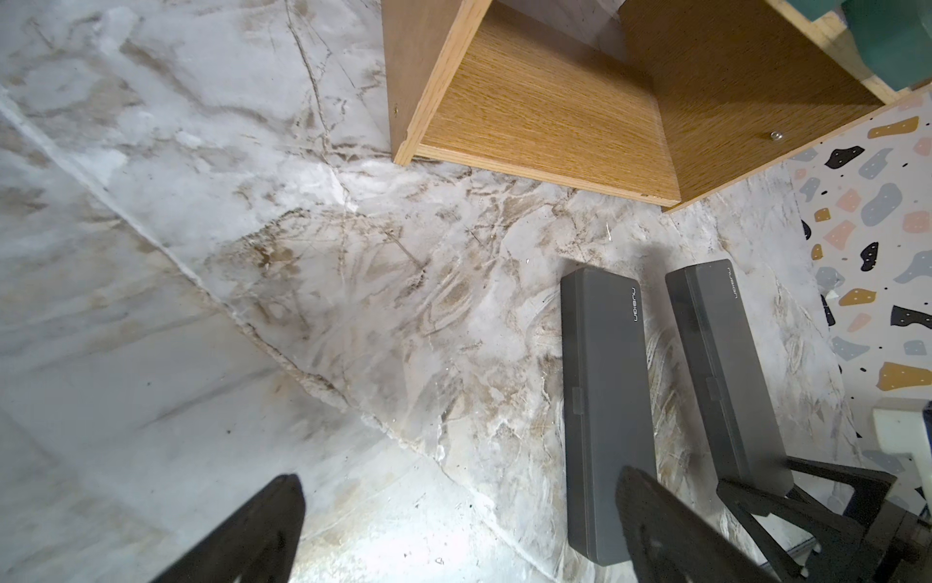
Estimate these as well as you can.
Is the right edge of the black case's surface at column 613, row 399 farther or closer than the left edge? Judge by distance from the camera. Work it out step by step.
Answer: Normal (right, down, forward): (0.44, -0.23, -0.87)
Result: farther
